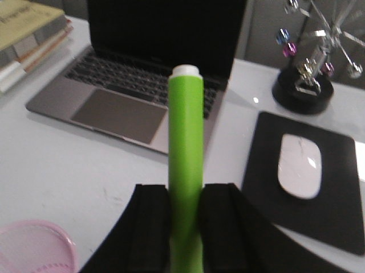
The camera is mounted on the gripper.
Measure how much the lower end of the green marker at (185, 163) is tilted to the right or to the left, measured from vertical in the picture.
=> 0°.
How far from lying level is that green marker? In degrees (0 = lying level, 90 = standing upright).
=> 39°.
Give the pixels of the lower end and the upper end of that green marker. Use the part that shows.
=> (184, 272) and (185, 65)
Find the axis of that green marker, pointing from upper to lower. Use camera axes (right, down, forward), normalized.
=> x=-0.01, y=1.00, z=-0.02
